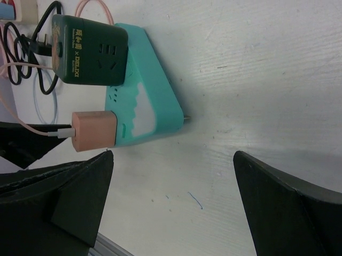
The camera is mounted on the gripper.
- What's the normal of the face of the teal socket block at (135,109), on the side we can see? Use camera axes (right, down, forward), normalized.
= x=-0.77, y=0.07, z=-0.64
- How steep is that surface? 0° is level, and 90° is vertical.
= 10 degrees.
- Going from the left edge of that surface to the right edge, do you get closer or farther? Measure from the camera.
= Closer.
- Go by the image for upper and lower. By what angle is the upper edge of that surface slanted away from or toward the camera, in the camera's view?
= 3 degrees toward the camera.
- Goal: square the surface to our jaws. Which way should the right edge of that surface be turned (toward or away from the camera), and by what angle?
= Turn it 49 degrees away from the camera.
